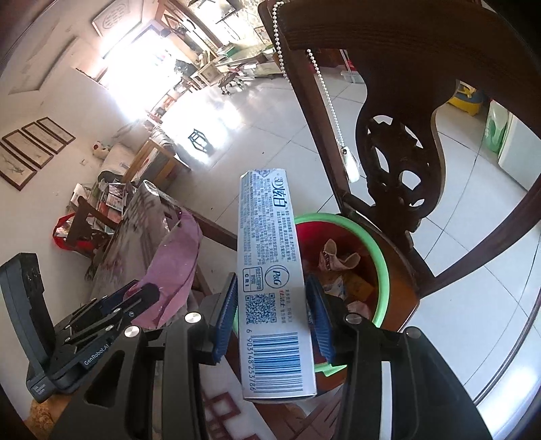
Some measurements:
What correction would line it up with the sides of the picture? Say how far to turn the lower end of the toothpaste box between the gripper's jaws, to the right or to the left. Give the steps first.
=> Ends: lower (280,402); upper (263,169)
Result: Turn it 4 degrees left
